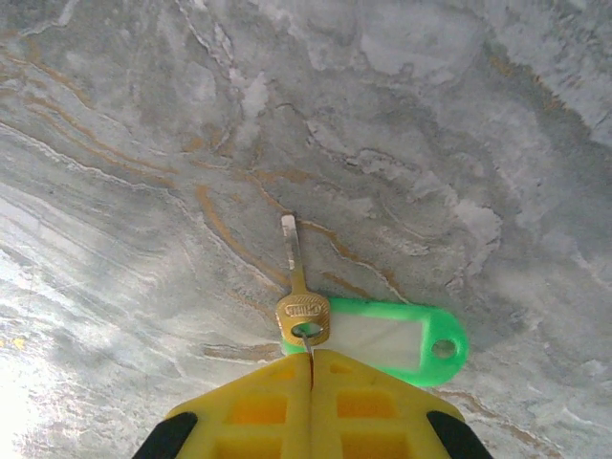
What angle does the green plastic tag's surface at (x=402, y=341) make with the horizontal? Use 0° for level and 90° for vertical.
1°
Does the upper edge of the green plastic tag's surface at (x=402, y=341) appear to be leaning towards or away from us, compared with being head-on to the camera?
towards us
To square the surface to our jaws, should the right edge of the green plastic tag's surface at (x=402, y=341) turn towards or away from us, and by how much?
turn it away from us by 9°
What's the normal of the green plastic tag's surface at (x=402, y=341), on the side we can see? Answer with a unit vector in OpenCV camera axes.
x=-0.16, y=0.29, z=-0.94
